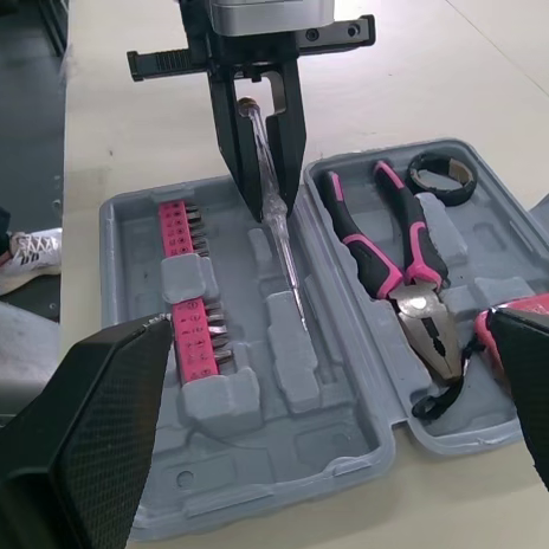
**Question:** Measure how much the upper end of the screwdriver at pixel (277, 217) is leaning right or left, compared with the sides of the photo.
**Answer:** 13 degrees left.

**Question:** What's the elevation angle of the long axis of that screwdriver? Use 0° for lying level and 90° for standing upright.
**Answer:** 37 degrees.

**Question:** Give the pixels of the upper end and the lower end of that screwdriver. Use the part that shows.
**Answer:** (249, 96) and (303, 330)

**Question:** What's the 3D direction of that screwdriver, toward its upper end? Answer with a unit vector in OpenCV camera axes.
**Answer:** [-0.22, -0.97, 0.04]

